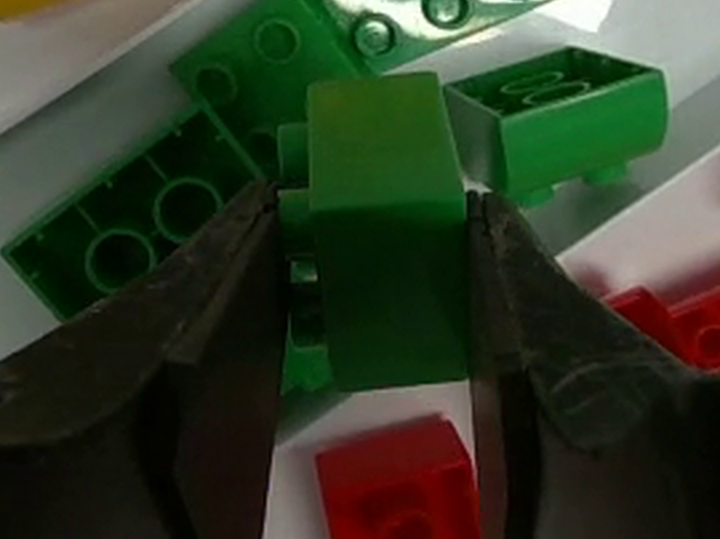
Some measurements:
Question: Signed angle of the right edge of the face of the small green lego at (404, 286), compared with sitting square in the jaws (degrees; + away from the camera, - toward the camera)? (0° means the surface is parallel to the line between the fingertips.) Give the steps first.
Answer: Normal (right, down, forward): [0.05, 0.54, -0.84]
Line between the fingertips: [1.00, 0.01, -0.06]
Result: 6

